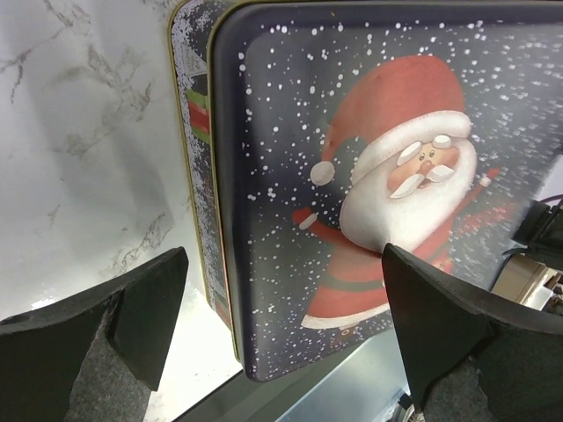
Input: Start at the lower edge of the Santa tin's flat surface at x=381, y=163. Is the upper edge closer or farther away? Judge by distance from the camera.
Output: Closer.
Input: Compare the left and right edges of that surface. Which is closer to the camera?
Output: Left.
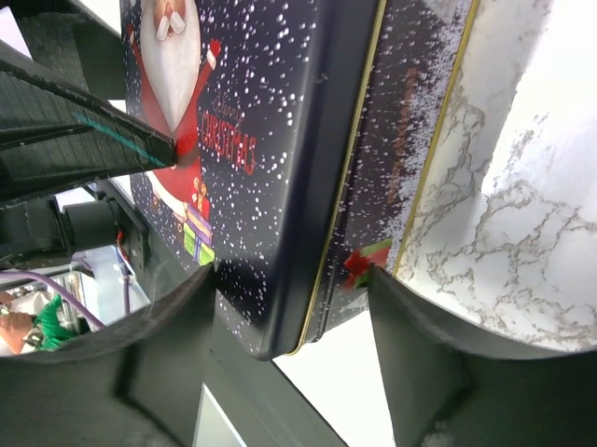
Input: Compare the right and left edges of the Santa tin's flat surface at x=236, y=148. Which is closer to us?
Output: Right.
